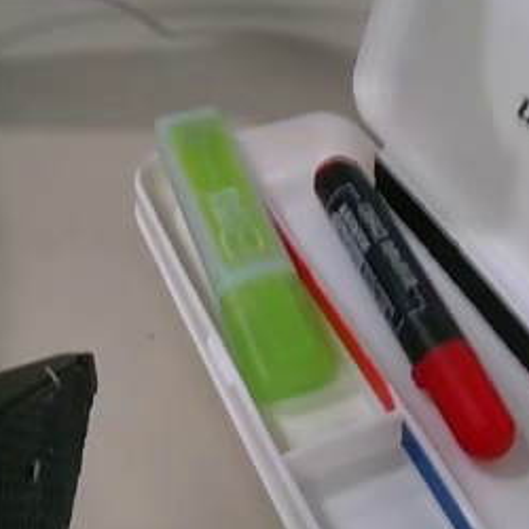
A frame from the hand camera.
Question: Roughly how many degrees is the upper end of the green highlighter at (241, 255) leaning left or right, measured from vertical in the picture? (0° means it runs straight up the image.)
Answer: 23° left

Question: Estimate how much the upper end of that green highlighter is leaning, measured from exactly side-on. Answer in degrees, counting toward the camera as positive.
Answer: -38

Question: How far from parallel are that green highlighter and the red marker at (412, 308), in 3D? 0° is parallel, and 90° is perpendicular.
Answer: 9°

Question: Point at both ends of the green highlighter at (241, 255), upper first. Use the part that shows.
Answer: (180, 111) and (300, 395)

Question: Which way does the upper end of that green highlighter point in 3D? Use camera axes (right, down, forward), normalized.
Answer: [-0.33, -0.75, 0.58]

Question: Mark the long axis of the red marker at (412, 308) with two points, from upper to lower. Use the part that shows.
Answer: (325, 163) and (501, 455)

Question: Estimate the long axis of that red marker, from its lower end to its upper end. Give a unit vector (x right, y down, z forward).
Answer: [-0.30, -0.65, 0.70]

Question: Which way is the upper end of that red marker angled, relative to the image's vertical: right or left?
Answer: left

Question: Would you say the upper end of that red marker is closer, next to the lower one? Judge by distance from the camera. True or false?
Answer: false

